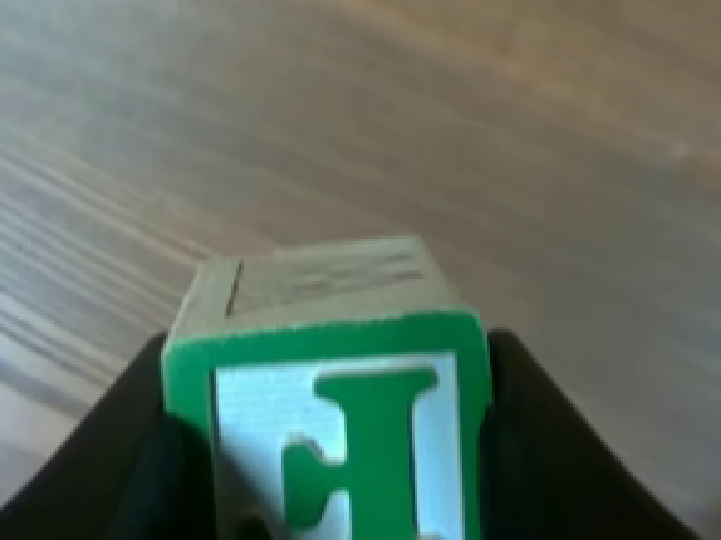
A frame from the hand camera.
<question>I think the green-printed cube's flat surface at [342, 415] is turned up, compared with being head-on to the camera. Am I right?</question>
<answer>No.</answer>
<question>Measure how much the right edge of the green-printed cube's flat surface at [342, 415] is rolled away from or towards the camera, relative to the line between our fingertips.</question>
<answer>Away from the camera by 1 degree.</answer>
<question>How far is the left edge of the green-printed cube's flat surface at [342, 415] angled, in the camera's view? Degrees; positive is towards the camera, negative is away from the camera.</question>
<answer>1</answer>
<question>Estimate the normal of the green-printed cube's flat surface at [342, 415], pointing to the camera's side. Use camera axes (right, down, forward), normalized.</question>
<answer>x=0.04, y=0.29, z=-0.95</answer>
